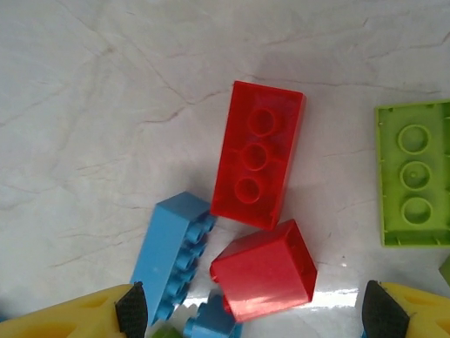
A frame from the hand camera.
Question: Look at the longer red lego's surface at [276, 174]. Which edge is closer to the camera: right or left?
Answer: Right

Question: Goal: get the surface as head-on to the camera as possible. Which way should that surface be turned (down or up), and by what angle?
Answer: Turn it 7 degrees up

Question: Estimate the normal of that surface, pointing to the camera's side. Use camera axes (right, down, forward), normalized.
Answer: [-0.34, 0.11, -0.94]

